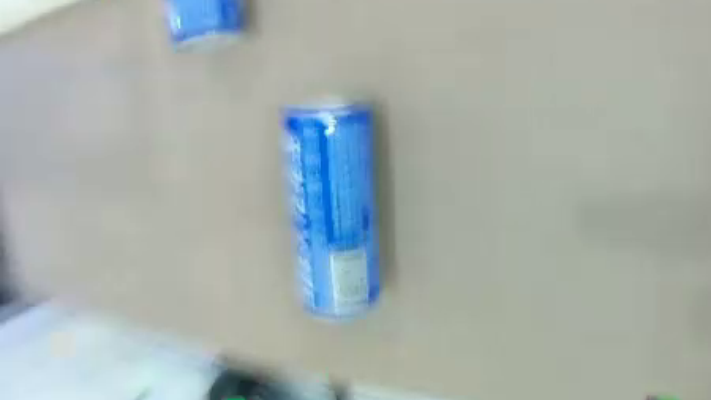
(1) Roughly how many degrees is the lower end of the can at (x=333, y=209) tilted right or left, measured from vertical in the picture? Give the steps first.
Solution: Ends: lower (x=344, y=317); upper (x=326, y=101)
Result: Right by 5 degrees
